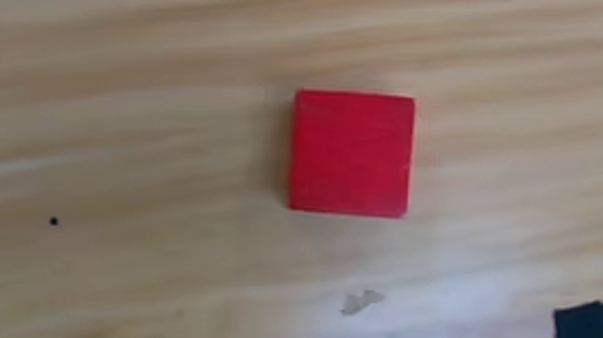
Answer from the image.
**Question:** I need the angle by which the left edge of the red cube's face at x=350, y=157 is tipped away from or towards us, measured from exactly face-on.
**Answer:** 6° towards us.

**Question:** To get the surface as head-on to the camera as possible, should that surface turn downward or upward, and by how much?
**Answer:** Turn it 4° downward.

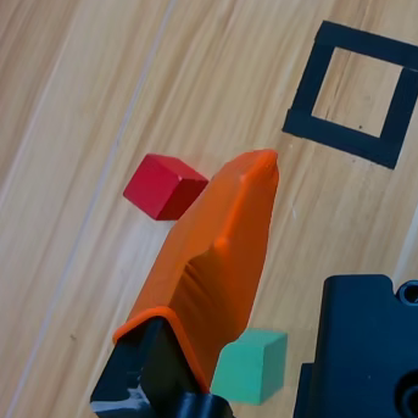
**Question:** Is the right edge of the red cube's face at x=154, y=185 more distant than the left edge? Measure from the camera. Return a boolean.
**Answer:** False

